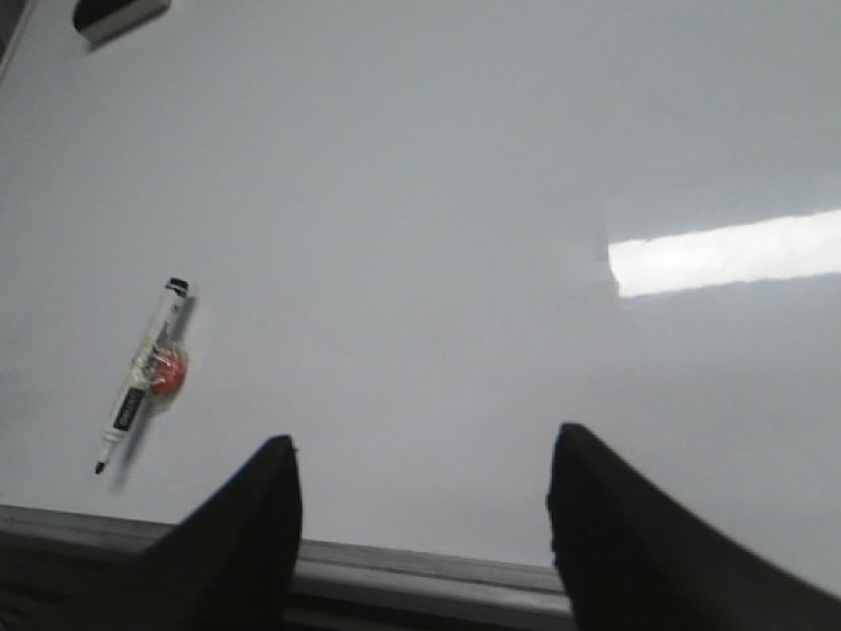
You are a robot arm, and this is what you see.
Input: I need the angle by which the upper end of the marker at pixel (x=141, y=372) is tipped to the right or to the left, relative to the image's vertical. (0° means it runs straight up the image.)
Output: to the right by 23°
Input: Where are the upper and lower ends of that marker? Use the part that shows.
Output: (x=180, y=278) and (x=98, y=474)
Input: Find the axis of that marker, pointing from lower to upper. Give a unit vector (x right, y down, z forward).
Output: (0.29, -0.93, 0.22)
